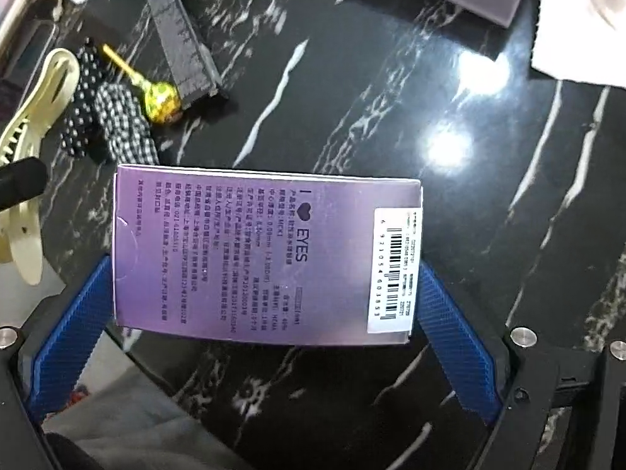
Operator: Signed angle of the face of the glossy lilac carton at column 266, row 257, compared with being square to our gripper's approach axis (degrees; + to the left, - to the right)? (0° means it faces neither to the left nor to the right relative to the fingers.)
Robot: 2
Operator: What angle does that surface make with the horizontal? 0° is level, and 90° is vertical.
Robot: 22 degrees.
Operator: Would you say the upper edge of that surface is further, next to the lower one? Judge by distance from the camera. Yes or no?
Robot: No.
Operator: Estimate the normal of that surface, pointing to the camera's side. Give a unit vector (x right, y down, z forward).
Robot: x=0.09, y=0.13, z=-0.99
